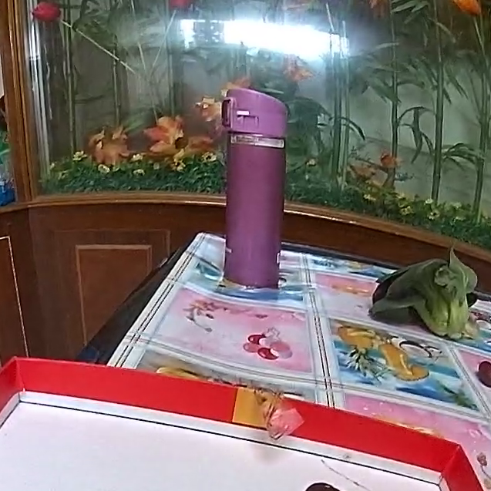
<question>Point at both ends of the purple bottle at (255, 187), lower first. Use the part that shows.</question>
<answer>(250, 286) and (256, 90)</answer>
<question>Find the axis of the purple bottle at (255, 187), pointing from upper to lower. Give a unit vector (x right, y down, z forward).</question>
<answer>[-0.08, 0.97, 0.24]</answer>
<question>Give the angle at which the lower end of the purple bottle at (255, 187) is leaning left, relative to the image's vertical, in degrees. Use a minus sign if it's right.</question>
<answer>2</answer>
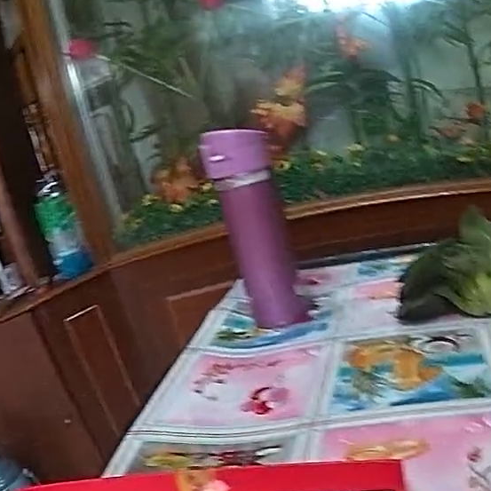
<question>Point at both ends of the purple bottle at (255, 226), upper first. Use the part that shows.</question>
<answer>(228, 126) and (282, 328)</answer>
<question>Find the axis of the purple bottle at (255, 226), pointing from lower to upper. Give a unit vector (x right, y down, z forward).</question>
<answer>[-0.27, -0.94, -0.21]</answer>
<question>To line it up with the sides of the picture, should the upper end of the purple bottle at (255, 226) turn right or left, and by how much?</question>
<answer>turn it right by 15°</answer>
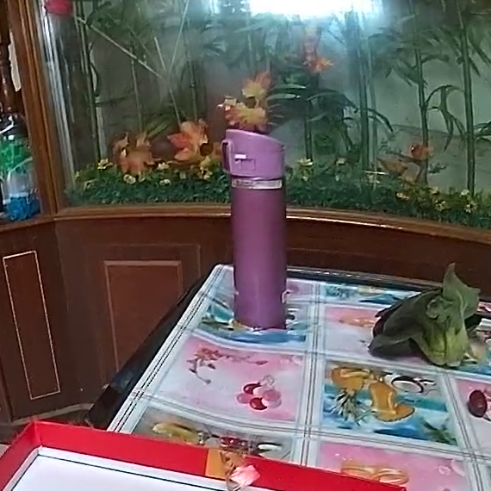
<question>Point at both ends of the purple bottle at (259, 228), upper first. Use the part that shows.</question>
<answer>(250, 129) and (263, 328)</answer>
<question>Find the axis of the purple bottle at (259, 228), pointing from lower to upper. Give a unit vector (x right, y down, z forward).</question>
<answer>[-0.04, -0.97, -0.26]</answer>
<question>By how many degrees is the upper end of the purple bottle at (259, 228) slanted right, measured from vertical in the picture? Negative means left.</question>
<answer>-4</answer>
